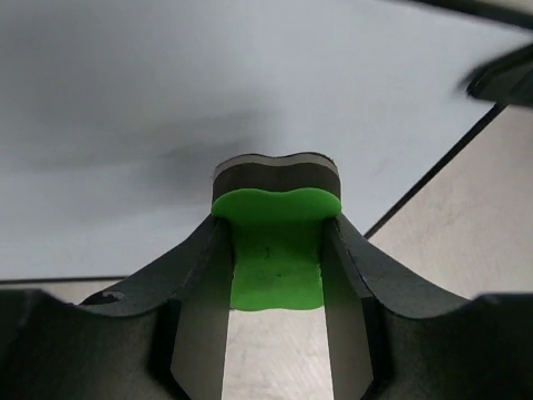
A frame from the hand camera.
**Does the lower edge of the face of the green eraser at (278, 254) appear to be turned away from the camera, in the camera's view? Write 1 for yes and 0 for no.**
1

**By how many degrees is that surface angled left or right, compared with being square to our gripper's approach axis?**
Right by 2 deg

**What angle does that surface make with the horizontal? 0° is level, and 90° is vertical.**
33 deg

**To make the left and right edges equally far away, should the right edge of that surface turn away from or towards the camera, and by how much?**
Turn it towards the camera by 2 deg

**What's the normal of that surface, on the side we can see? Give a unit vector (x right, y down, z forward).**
x=0.01, y=0.66, z=-0.75

